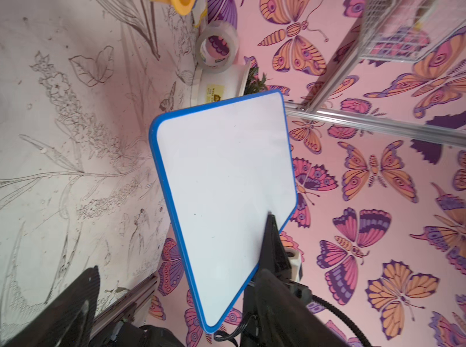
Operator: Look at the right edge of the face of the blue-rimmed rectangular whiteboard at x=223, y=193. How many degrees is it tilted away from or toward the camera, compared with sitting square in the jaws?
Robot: away by 42 deg
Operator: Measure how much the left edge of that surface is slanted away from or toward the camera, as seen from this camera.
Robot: toward by 55 deg
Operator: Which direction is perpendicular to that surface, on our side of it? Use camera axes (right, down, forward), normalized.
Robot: x=0.85, y=-0.02, z=-0.53
